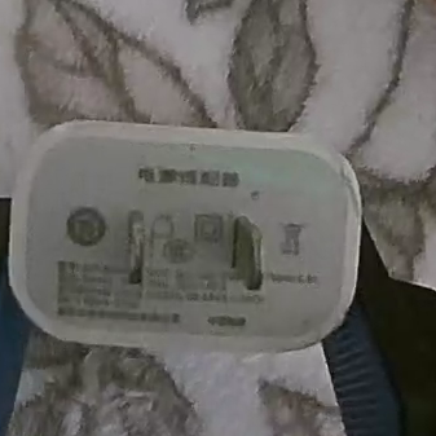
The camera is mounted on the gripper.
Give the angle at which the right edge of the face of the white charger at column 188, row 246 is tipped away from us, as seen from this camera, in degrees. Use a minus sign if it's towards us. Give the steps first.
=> Normal (right, down, forward): (0.07, 0.11, -0.99)
Result: 2
